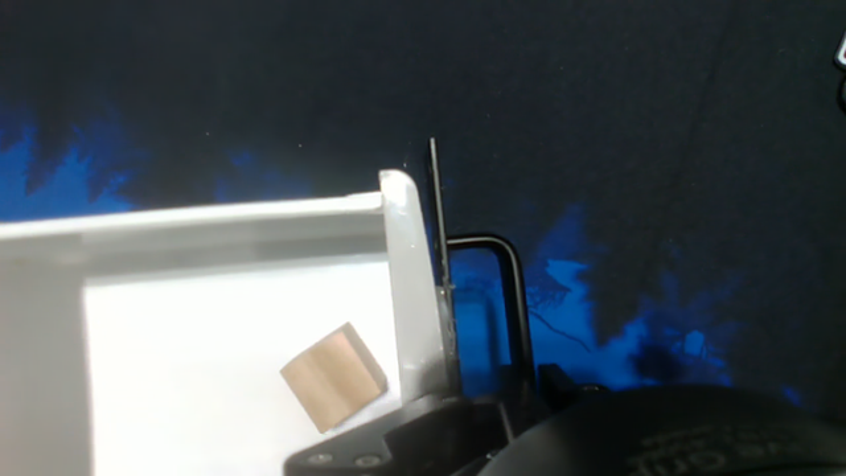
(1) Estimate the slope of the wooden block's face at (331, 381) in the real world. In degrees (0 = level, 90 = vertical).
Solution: 3°
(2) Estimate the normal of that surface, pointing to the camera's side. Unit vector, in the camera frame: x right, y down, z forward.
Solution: (0.04, -0.01, -1.00)
